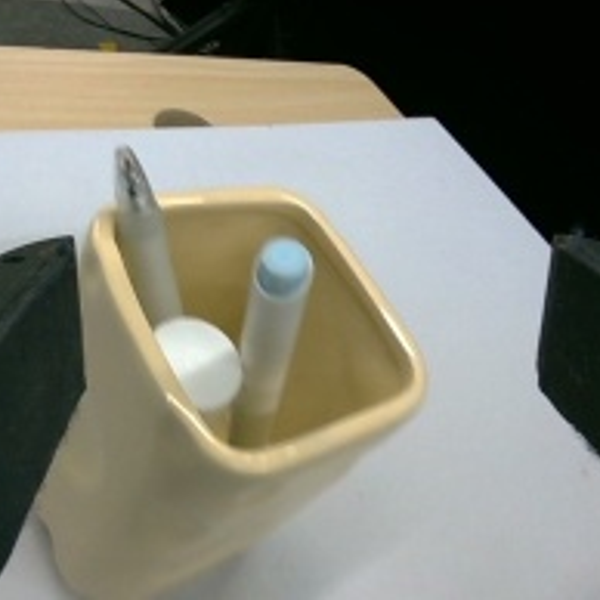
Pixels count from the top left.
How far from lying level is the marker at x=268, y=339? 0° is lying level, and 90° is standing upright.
70°

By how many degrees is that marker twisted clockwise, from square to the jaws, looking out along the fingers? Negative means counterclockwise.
6

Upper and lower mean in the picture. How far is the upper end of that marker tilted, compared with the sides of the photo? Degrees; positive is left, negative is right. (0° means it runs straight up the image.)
-10

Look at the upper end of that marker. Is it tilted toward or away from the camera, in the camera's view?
toward the camera

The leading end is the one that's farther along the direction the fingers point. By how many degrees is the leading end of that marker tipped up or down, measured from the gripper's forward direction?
64° down

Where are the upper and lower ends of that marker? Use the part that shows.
x=287, y=237 and x=249, y=447

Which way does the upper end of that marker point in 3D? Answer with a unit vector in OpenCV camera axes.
(0.14, -0.65, -0.75)

